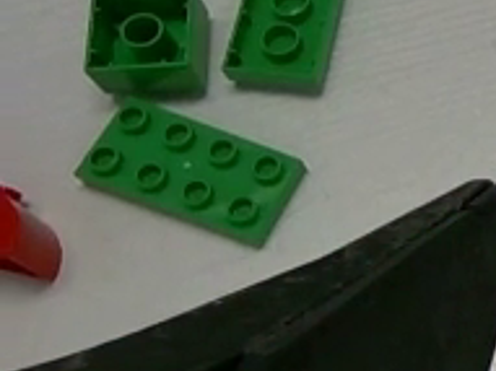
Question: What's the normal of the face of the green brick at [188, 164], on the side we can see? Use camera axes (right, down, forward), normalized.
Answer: (-0.25, -0.31, -0.92)

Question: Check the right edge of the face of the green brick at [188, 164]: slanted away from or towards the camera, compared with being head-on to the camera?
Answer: Towards.

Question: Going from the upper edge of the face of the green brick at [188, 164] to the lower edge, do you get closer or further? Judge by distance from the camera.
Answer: Closer.

